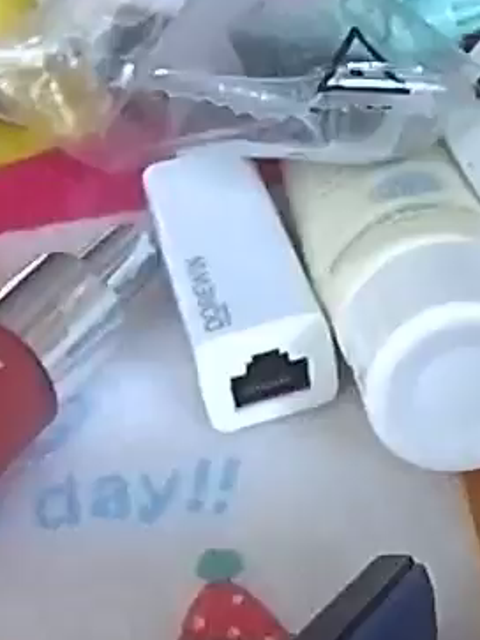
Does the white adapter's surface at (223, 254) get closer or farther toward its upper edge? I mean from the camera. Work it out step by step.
Normal (right, down, forward): x=-0.26, y=-0.73, z=-0.63
Result: Farther.
